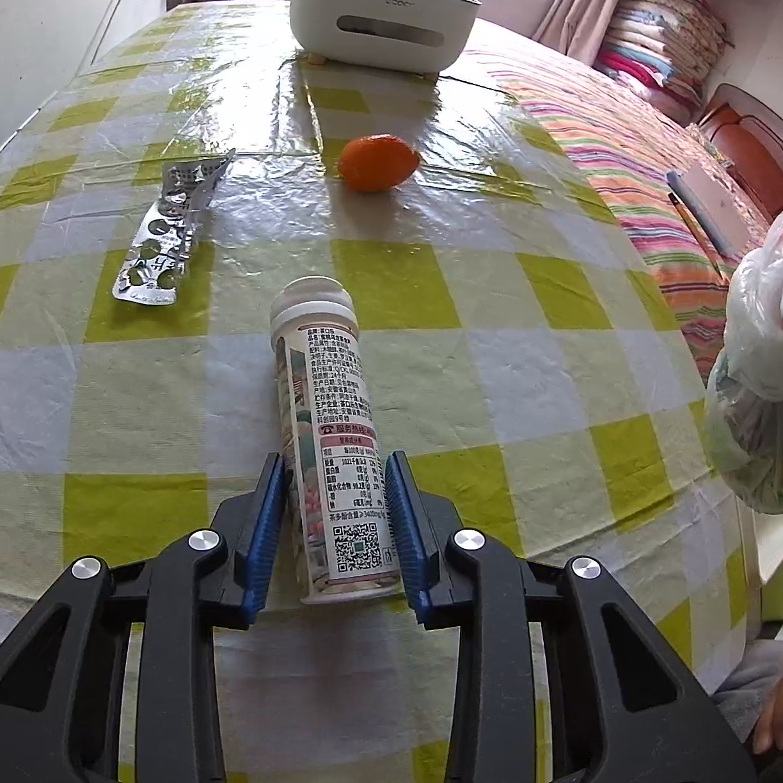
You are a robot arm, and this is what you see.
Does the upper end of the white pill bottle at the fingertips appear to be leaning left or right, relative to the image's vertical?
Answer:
left
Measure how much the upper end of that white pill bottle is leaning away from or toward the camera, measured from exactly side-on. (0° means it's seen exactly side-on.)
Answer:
28° away
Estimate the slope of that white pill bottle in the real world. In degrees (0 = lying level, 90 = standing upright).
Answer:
6°
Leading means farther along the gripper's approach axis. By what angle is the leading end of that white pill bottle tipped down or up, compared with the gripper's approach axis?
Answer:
41° up
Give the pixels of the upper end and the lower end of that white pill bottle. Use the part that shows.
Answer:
(304, 276) and (357, 599)
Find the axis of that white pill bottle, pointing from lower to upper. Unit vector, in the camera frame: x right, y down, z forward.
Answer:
[-0.23, -0.85, 0.48]
